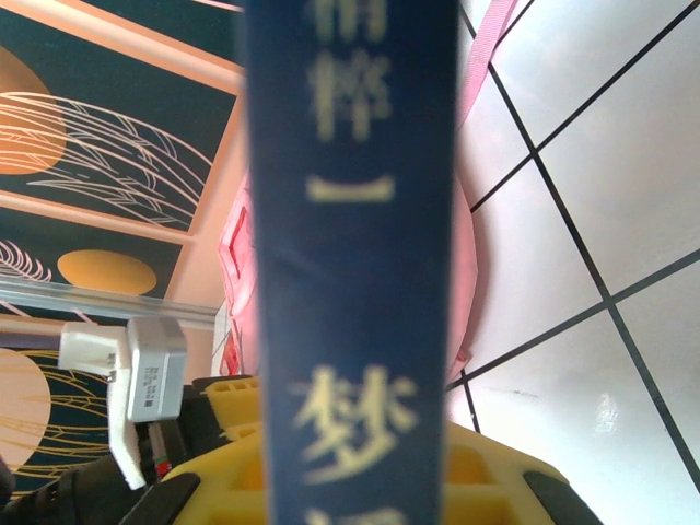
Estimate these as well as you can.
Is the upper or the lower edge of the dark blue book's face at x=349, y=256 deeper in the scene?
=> lower
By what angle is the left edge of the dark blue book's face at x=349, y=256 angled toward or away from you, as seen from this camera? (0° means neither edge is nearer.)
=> 1 degree toward
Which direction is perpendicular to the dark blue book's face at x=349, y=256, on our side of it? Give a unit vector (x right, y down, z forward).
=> [0.01, 0.16, -0.99]
